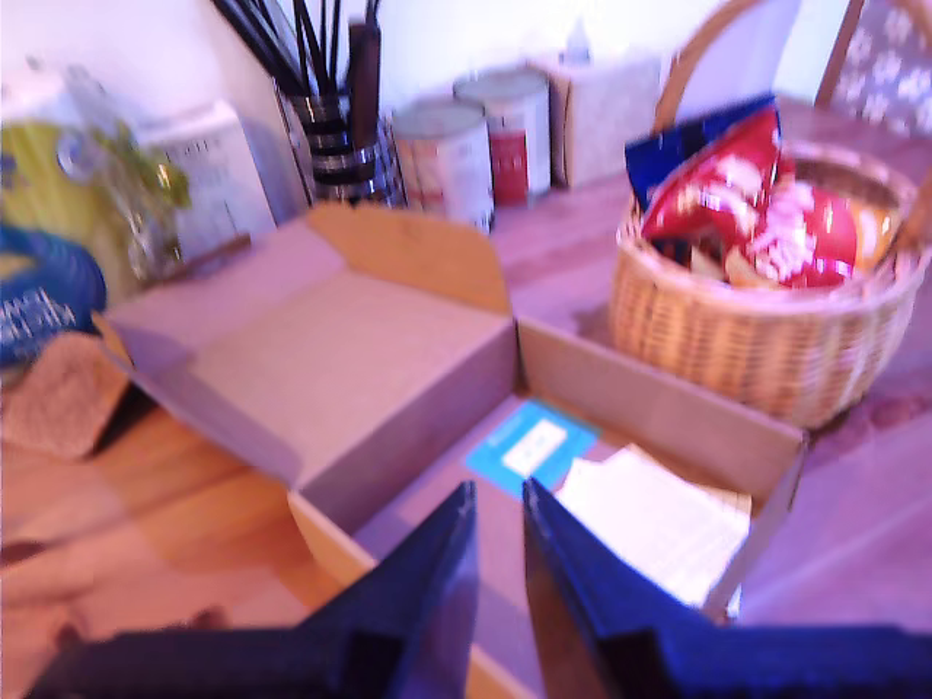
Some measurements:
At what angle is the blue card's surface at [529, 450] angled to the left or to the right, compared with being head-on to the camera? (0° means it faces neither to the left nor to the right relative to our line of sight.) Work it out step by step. Normal (right, down, forward): [-0.11, -0.78, -0.62]
Result: Left by 4 deg
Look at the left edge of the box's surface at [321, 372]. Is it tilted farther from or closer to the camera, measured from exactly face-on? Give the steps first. Normal (right, down, forward): [-0.09, -0.74, -0.66]
Result: Farther
